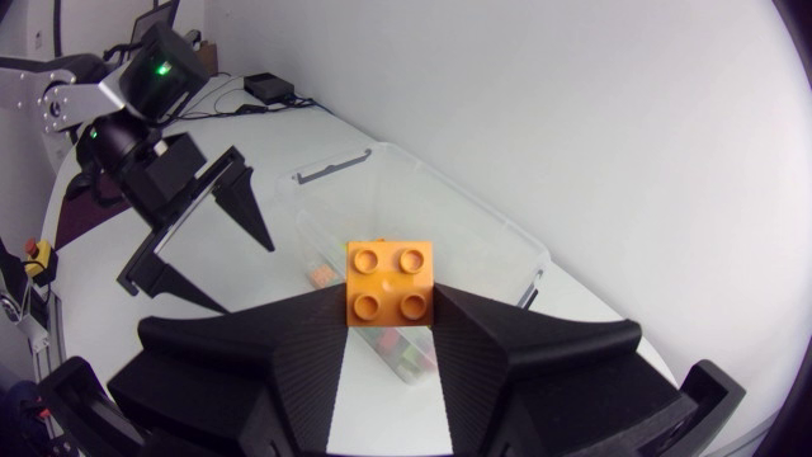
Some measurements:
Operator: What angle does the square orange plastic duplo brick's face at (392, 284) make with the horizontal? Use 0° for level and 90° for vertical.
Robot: 38°
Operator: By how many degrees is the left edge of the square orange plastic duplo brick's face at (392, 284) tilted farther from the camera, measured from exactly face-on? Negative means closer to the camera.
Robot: -3
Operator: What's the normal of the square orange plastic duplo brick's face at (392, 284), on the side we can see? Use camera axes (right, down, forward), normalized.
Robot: (0.10, -0.13, -0.99)
